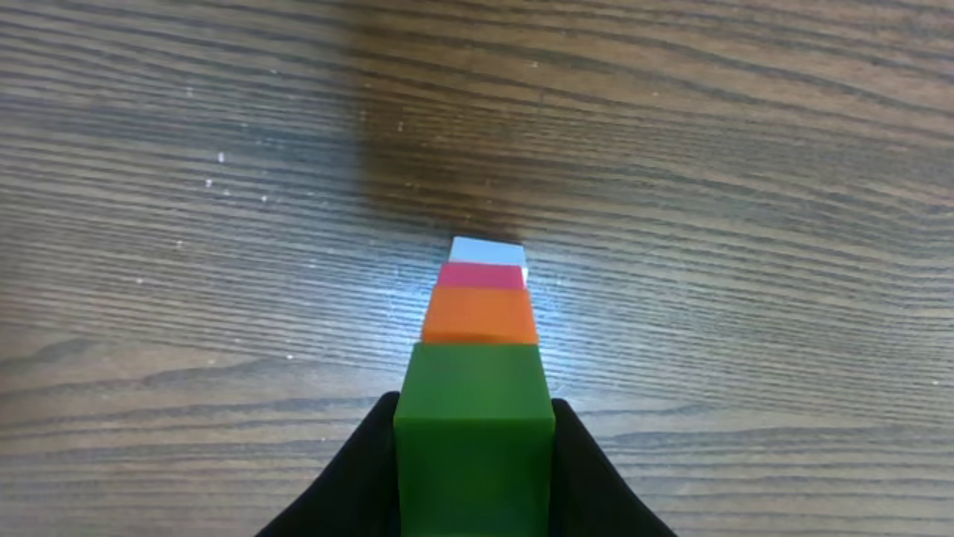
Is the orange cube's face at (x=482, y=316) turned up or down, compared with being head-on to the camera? Up.
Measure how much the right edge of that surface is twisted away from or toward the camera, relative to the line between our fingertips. 0 degrees.
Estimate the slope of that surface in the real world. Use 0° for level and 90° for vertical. 88 degrees.
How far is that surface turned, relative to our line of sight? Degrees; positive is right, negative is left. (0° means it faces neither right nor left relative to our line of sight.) 4
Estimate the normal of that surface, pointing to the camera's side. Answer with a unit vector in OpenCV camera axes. [0.02, -0.94, -0.35]
